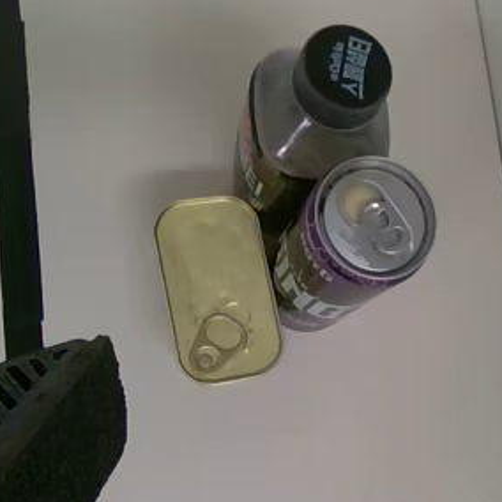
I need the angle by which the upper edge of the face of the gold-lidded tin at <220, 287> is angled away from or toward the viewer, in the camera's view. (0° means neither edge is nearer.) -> 9° away
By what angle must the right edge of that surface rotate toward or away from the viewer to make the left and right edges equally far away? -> Turn it 3° toward the viewer
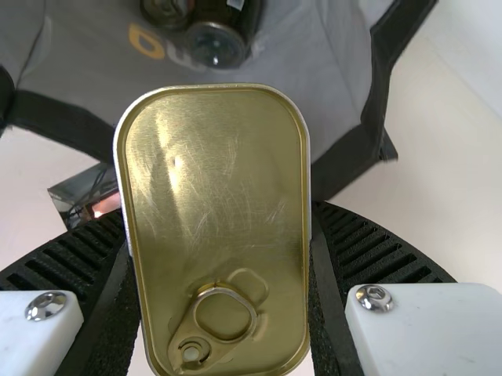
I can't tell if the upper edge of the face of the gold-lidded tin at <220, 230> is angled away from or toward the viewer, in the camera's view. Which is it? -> Toward
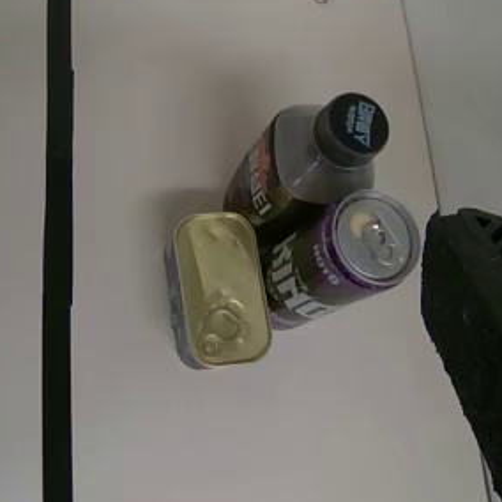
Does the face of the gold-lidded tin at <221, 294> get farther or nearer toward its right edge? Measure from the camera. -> Farther
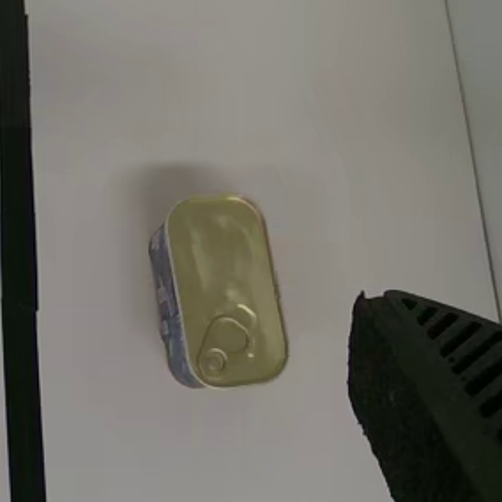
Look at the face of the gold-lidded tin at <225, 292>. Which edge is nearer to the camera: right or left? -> Left
